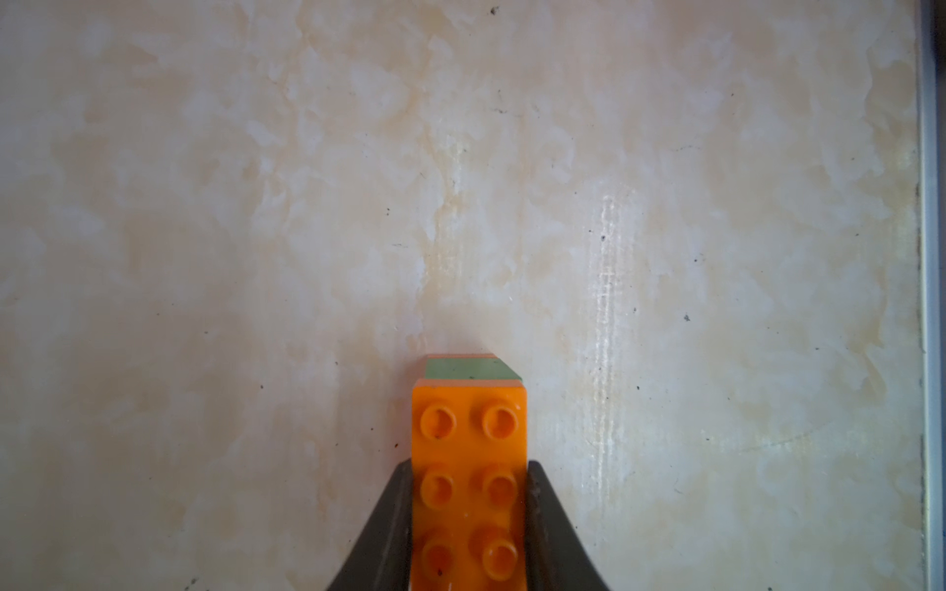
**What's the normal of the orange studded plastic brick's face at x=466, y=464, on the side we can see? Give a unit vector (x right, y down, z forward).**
x=0.00, y=-0.05, z=-1.00

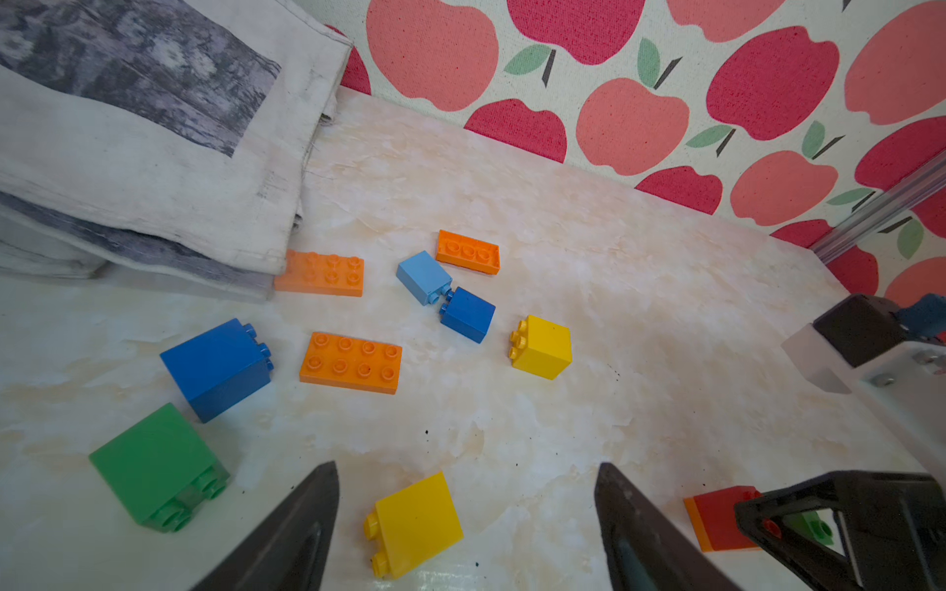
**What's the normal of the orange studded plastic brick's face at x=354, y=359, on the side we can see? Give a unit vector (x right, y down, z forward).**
x=0.31, y=-0.59, z=-0.75

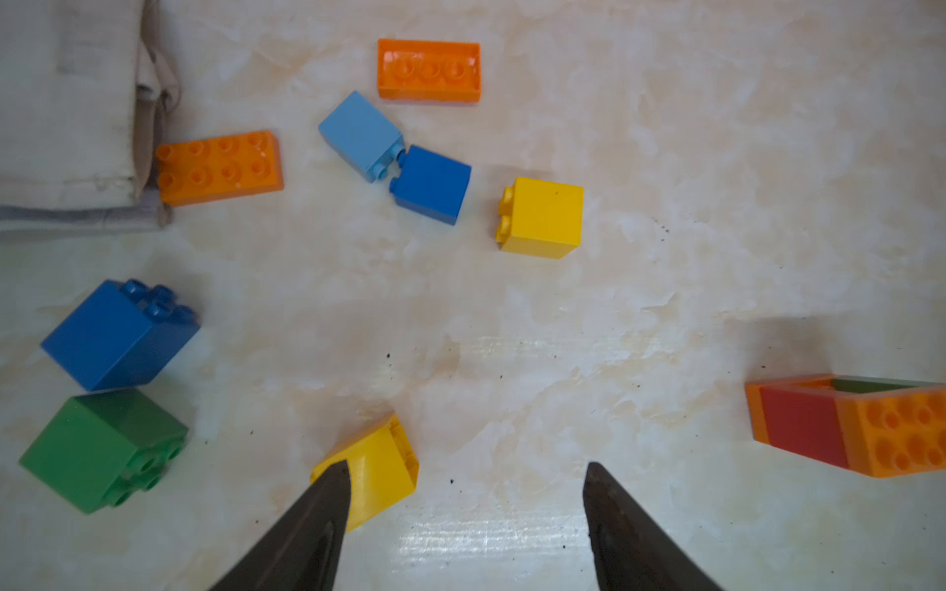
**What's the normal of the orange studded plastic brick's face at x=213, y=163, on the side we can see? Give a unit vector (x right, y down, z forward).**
x=0.11, y=-0.08, z=-0.99

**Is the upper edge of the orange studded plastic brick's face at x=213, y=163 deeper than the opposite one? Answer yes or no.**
Yes

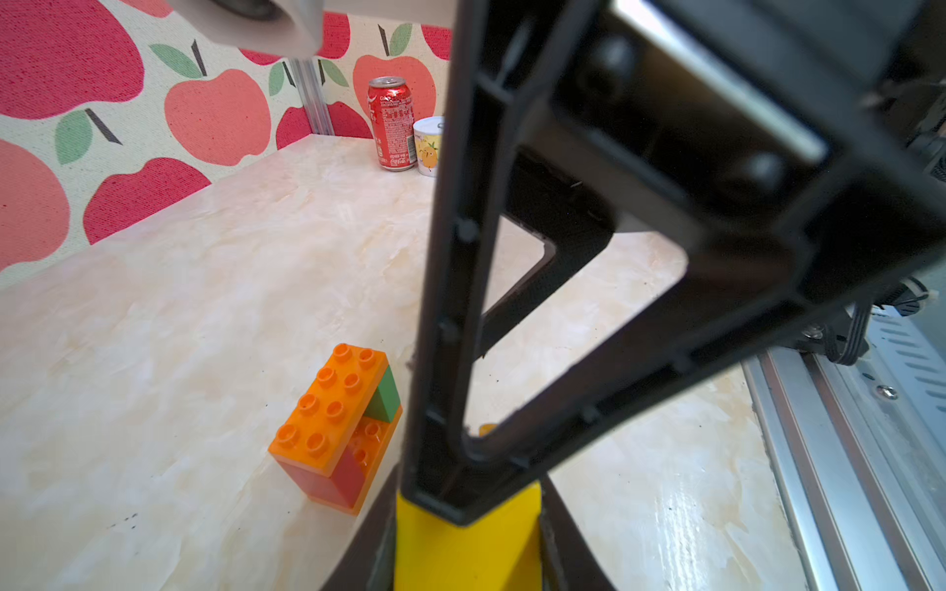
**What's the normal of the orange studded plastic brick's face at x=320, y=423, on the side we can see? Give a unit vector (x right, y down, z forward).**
x=-0.03, y=-0.74, z=-0.68

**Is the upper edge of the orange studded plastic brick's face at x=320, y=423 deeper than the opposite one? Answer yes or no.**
Yes

